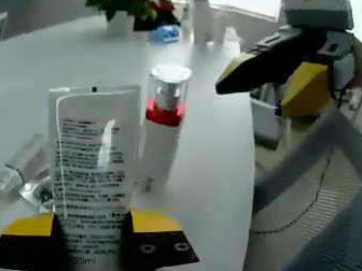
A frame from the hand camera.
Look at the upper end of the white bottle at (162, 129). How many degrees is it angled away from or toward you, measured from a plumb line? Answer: away by 5°
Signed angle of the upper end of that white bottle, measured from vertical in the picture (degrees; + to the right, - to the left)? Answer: 9
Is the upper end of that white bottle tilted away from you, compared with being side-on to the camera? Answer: no
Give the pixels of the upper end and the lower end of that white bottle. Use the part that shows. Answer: (170, 64) and (149, 194)
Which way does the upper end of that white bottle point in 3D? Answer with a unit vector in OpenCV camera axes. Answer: [0.18, -0.85, -0.50]
